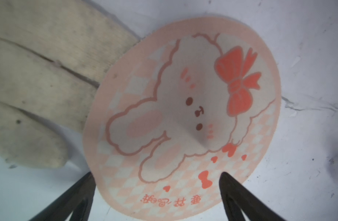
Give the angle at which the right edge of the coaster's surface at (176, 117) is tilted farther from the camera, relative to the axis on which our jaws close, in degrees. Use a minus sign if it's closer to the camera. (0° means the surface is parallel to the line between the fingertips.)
15
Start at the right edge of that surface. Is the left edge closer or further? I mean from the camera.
closer
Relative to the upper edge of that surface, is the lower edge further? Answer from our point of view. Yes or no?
yes
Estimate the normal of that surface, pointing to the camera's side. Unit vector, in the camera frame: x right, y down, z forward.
(0.33, 0.35, -0.87)
